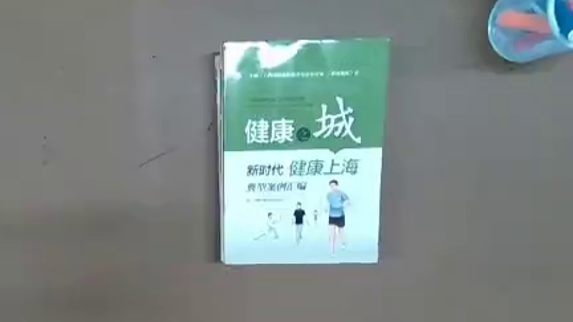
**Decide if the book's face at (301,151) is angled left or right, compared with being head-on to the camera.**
right

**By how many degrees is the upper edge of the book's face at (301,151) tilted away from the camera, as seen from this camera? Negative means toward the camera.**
-3

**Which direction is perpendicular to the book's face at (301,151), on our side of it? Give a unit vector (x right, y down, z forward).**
[0.19, 0.06, -0.98]

